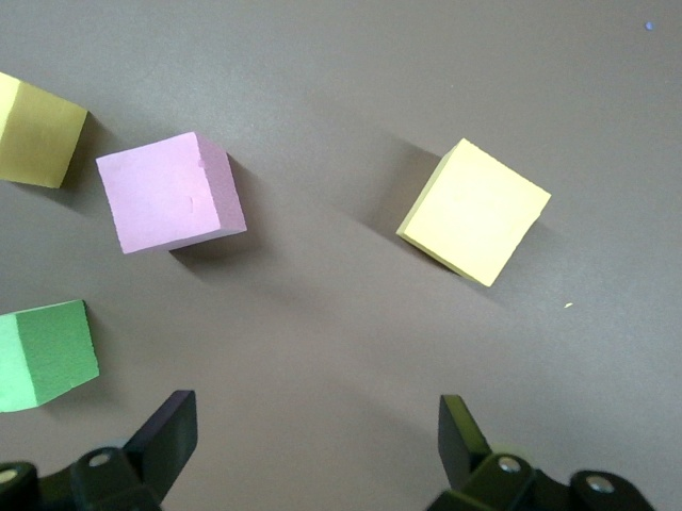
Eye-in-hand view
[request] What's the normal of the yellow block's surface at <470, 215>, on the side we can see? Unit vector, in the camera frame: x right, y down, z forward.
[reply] x=-0.05, y=0.07, z=-1.00
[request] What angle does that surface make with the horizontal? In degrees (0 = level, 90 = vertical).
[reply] 1°.
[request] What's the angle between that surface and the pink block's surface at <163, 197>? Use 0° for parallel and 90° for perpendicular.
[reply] 1°.
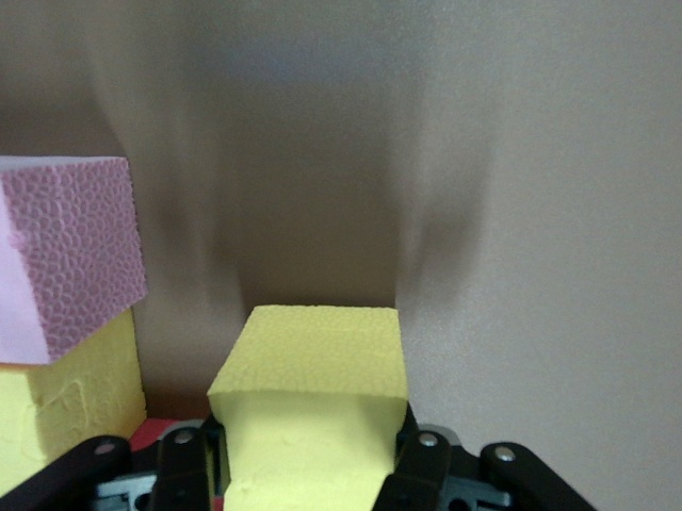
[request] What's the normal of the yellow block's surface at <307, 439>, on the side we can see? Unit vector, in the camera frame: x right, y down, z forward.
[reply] x=-0.04, y=0.26, z=-0.96
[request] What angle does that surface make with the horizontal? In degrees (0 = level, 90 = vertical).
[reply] 3°.
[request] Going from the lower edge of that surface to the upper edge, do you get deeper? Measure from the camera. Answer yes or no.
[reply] No.
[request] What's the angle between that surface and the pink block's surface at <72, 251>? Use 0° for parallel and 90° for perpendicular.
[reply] 87°.
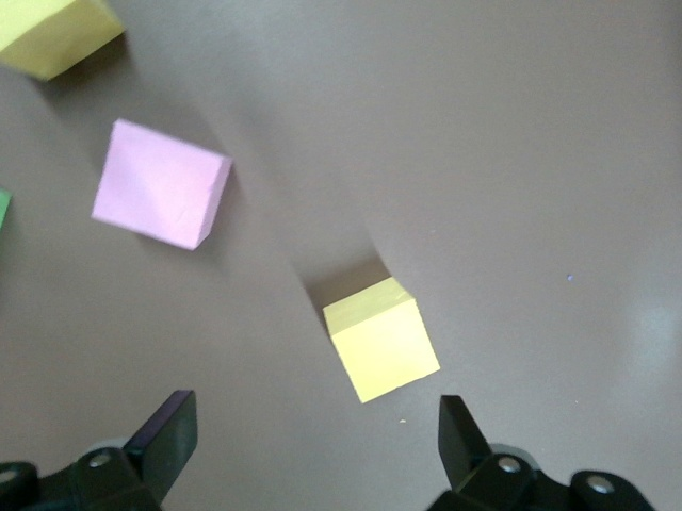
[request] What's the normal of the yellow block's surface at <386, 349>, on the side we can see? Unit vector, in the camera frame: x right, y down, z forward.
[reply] x=0.13, y=0.23, z=-0.97
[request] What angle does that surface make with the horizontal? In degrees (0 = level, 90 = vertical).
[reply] 1°.
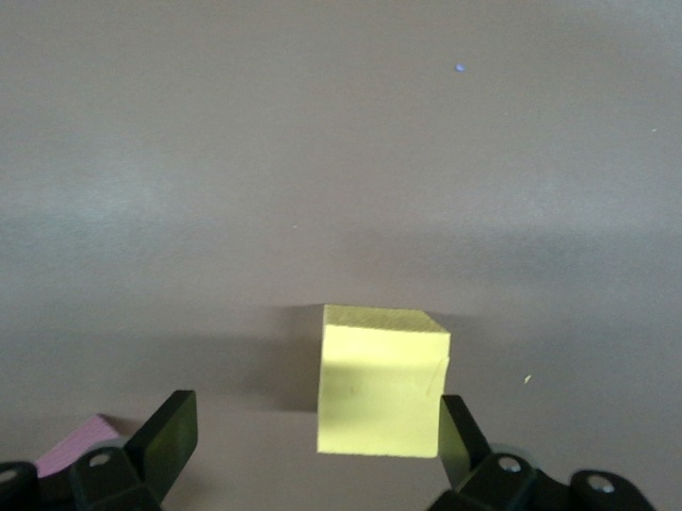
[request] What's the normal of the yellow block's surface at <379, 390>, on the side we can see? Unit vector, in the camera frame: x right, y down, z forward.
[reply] x=0.05, y=0.07, z=-1.00
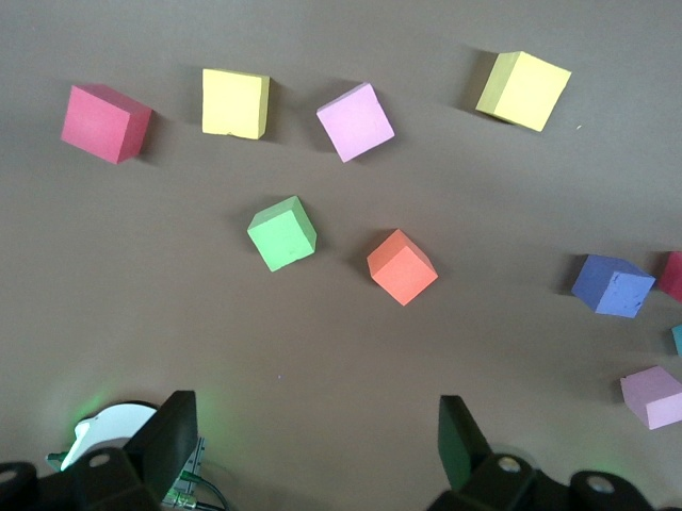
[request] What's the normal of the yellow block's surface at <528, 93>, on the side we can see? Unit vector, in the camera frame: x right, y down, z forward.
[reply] x=0.03, y=0.42, z=-0.91
